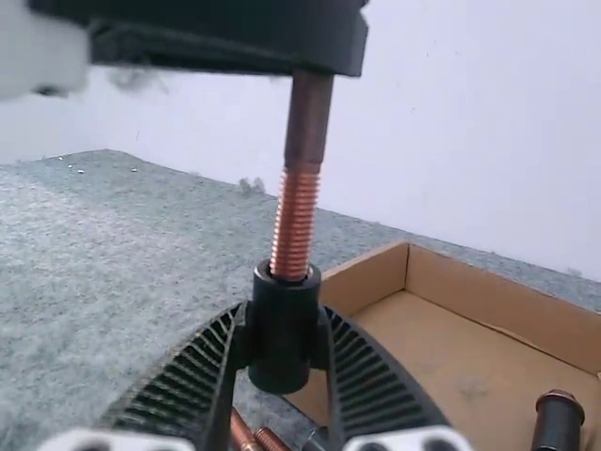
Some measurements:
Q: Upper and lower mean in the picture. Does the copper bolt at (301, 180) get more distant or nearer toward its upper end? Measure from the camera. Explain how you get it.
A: Ends: upper (315, 72); lower (288, 281)
Axis, lower to upper (right, down, forward): x=0.12, y=-0.96, z=-0.24
Result: nearer
